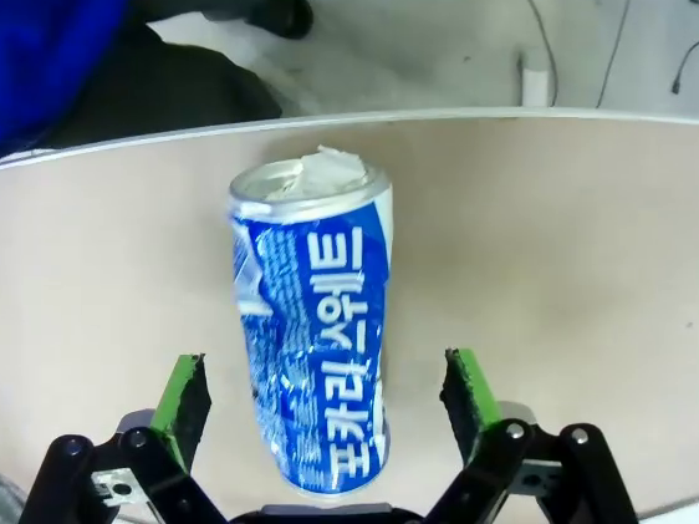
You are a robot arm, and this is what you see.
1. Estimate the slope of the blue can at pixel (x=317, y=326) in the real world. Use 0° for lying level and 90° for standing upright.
1 deg
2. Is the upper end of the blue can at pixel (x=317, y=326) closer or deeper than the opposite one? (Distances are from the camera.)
Closer
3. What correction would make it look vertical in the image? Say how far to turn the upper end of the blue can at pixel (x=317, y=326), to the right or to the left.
Turn it right by 2 deg
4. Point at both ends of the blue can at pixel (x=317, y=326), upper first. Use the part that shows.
(x=312, y=158) and (x=323, y=494)
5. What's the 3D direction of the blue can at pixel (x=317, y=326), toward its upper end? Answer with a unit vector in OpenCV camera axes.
x=0.00, y=-0.90, z=-0.44
